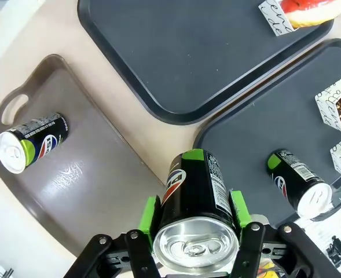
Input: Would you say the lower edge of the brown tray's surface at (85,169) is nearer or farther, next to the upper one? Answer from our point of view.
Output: Farther
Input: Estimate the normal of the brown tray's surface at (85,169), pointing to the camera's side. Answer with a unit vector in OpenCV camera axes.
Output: [-0.05, 0.32, -0.94]
